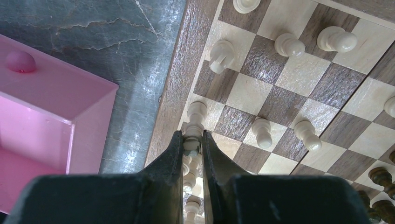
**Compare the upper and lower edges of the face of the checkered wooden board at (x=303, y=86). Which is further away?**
Lower.

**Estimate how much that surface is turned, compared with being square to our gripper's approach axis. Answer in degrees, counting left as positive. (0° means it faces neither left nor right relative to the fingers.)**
9

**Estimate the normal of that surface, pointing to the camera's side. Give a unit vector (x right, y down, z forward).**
[-0.14, 0.46, -0.88]

